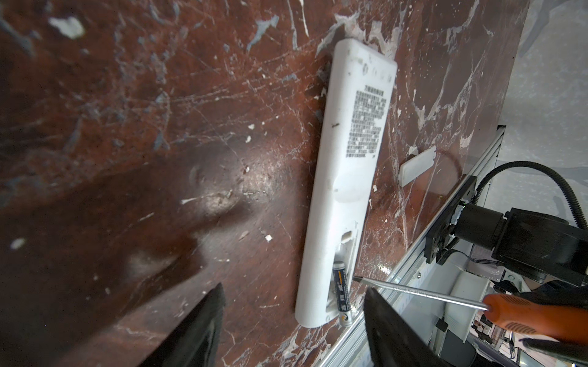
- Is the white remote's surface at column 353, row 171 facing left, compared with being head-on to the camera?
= No.
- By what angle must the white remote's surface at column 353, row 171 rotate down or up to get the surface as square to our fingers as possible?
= Turn it down by 7°.
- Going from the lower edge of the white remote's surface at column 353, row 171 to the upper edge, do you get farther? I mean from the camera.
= No.
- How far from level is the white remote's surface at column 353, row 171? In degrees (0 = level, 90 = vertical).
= 1°.
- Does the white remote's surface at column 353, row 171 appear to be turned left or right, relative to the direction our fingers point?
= Right.
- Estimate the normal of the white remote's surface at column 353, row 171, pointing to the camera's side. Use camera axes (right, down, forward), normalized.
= x=0.60, y=0.27, z=-0.76
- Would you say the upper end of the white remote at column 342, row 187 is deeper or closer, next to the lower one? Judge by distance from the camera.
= Closer.
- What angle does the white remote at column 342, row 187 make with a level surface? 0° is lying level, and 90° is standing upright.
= 0°.
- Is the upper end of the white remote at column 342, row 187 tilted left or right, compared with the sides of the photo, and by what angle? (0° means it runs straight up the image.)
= Right by 12°.
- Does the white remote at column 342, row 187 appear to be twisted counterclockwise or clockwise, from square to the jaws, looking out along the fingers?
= Clockwise.
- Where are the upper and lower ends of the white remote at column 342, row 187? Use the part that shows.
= column 374, row 40 and column 311, row 329
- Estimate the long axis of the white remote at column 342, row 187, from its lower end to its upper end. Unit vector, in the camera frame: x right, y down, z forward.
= x=0.17, y=-0.96, z=-0.21
